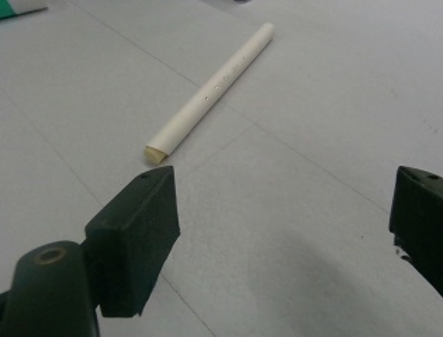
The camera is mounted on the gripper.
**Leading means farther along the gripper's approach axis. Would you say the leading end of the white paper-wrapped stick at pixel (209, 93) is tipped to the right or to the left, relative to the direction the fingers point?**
Right

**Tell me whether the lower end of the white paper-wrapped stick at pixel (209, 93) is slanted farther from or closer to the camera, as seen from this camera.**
Closer

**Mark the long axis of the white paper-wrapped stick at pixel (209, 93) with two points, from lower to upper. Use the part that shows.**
(148, 159) and (273, 25)

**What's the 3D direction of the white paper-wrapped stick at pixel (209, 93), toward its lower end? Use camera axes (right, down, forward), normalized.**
x=-0.51, y=0.71, z=-0.48

